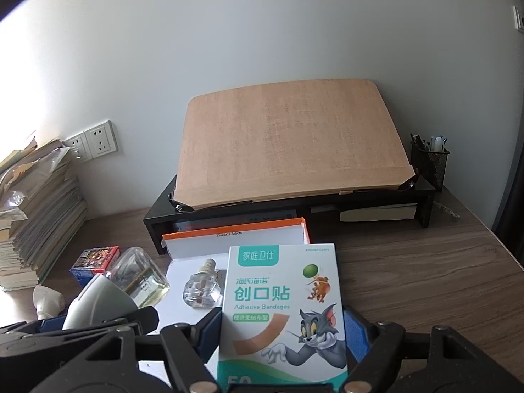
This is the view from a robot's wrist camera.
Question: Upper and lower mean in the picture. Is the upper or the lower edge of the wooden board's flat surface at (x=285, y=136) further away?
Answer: upper

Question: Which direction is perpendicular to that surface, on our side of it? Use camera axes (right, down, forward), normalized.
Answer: (-0.14, -0.46, -0.88)

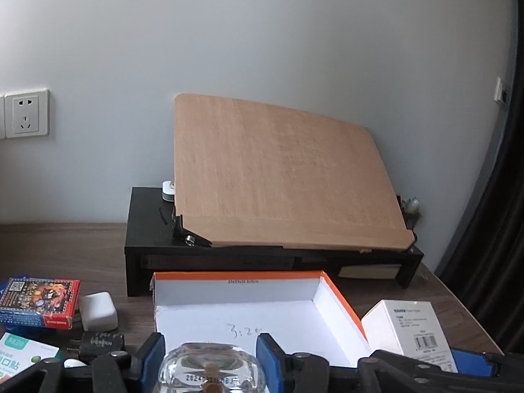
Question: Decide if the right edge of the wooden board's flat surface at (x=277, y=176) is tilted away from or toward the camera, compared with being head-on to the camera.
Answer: away

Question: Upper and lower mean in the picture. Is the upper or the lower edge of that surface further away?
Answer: upper

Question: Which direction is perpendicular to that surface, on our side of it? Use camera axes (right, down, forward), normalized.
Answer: (0.34, -0.52, -0.78)

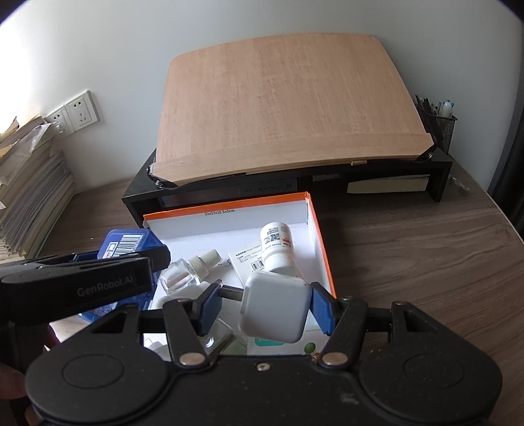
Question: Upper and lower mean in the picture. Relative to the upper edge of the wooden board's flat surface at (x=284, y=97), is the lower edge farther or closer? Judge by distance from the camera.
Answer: closer

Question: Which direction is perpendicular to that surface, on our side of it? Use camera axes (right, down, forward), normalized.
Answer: (-0.12, -0.23, -0.97)

